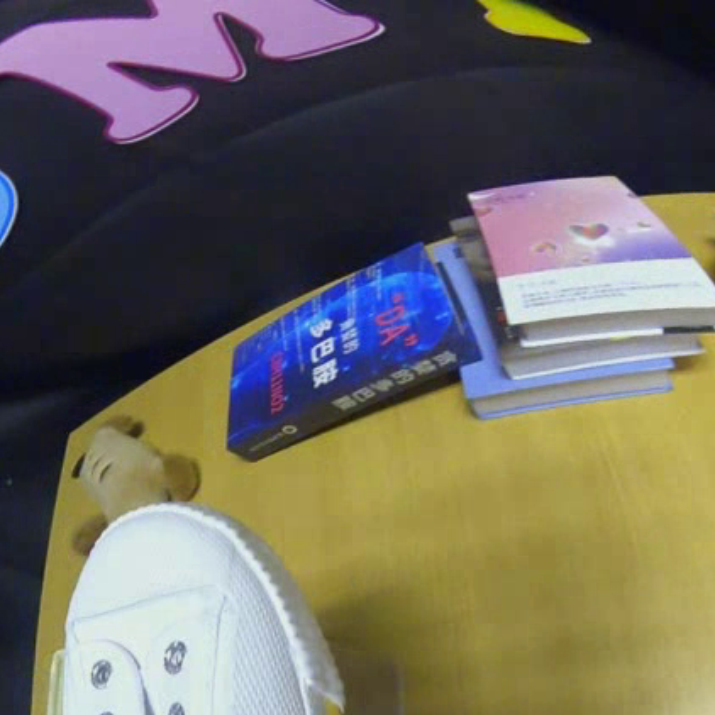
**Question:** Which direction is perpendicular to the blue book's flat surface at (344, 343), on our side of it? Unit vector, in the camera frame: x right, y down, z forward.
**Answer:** x=-0.61, y=-0.54, z=-0.59

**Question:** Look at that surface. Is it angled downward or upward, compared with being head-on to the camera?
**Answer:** up

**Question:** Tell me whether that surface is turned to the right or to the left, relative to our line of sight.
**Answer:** left

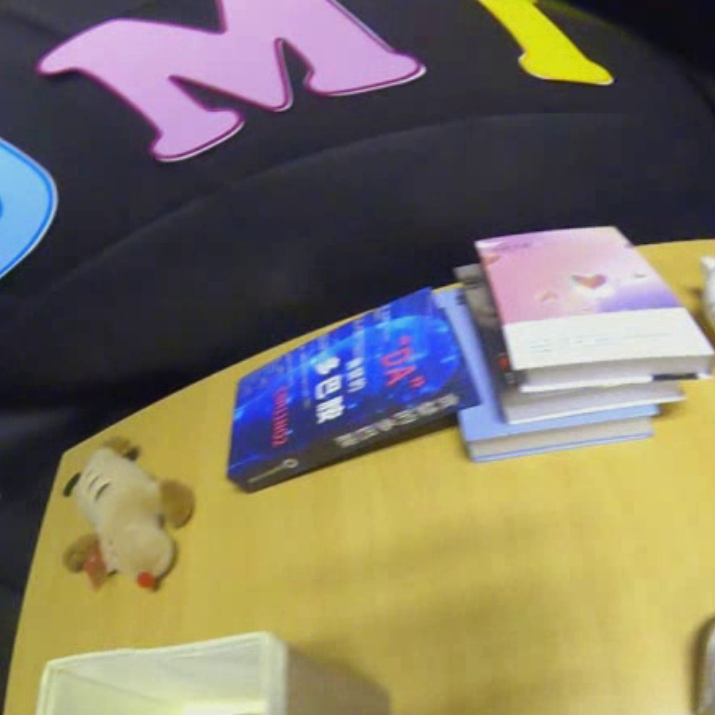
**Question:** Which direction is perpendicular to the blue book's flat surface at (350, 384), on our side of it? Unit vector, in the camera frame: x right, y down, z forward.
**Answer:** x=-0.54, y=-0.65, z=-0.54

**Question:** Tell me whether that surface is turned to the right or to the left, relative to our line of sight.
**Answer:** left

